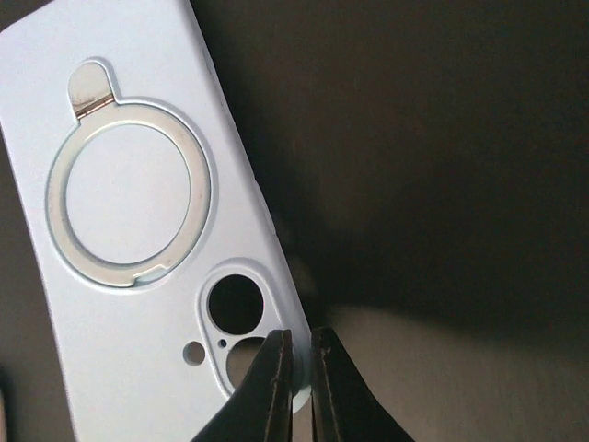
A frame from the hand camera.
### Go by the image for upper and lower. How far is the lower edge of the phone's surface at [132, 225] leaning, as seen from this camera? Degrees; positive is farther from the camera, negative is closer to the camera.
0

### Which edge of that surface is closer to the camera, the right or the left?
the right edge

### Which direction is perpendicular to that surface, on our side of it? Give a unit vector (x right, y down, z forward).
[-0.21, -0.01, -0.98]

